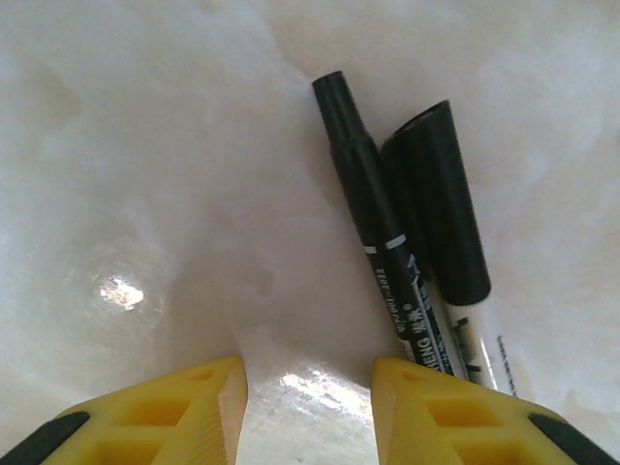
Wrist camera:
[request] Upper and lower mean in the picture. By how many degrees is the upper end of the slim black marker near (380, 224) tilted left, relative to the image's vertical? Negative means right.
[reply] 19
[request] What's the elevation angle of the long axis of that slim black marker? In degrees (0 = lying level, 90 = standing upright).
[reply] 2°.
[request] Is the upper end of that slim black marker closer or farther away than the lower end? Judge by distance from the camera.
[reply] Closer.
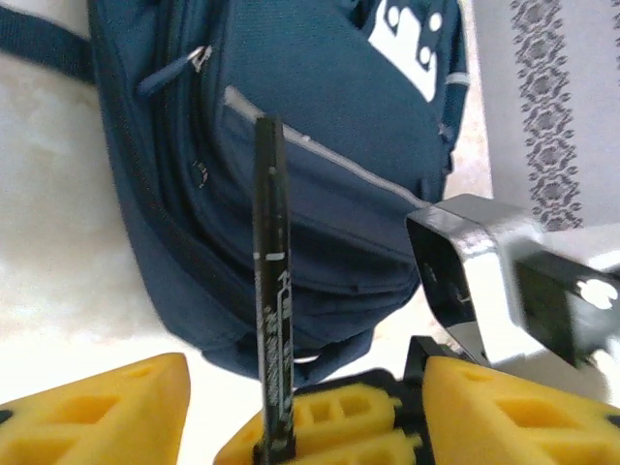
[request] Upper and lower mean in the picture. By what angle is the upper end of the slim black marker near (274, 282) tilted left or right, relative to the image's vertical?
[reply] 2° left.
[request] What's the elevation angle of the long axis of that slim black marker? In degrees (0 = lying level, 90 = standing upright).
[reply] 13°.
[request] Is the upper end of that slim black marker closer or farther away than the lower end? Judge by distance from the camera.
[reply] Closer.
